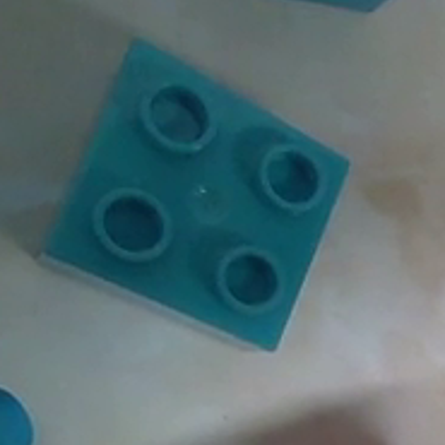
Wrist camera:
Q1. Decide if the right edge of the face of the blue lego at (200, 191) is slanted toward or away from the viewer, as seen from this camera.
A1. Away.

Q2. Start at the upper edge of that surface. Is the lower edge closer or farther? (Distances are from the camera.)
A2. Closer.

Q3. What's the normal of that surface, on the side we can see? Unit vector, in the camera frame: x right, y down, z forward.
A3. [0.18, -0.13, -0.97]

